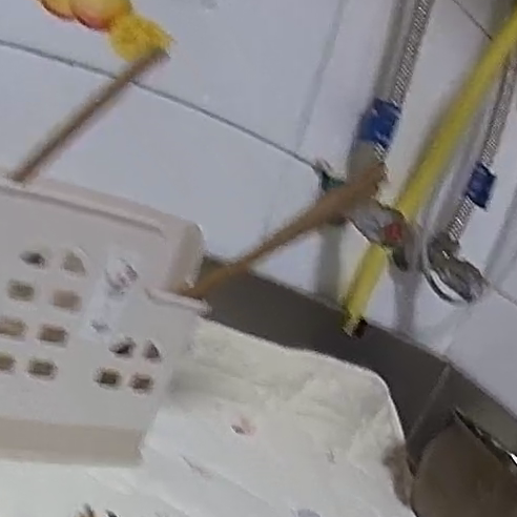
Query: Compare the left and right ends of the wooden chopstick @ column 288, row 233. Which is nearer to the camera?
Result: the right end
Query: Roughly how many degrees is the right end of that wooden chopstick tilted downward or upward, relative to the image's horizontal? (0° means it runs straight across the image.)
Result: upward by 32°
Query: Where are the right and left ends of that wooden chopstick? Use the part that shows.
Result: column 389, row 171 and column 186, row 299
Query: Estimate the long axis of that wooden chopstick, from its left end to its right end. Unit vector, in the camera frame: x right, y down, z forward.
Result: (0.79, -0.53, -0.29)
